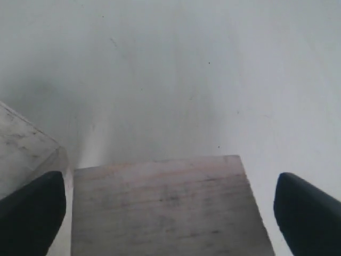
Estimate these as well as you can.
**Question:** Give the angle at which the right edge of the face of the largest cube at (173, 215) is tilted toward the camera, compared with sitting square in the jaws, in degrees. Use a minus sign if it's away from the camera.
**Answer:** -7

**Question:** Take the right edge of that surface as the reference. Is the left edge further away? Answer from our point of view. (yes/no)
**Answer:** no

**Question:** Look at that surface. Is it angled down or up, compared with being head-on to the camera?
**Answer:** up

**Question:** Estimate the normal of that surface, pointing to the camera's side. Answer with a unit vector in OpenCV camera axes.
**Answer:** [0.15, -0.53, -0.84]

